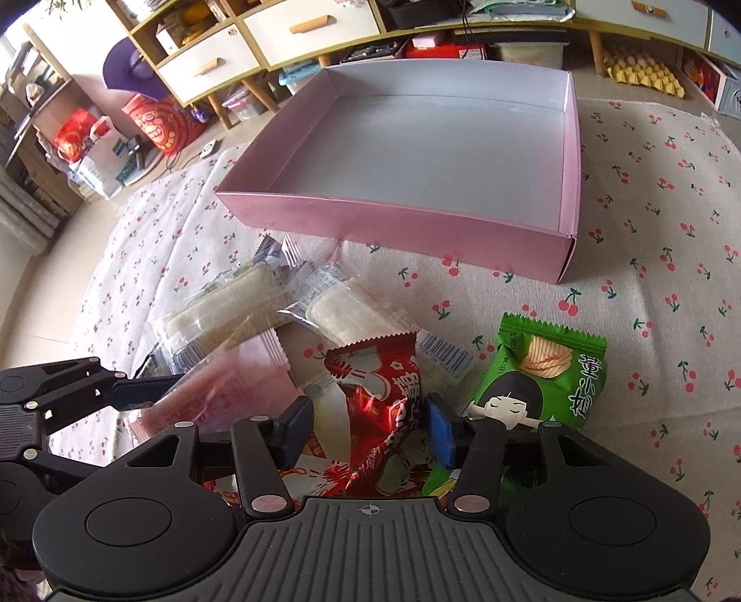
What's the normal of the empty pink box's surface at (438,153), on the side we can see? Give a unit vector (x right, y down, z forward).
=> [-0.28, -0.43, -0.86]
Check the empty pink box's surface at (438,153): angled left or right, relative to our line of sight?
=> left
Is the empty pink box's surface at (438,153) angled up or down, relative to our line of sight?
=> up
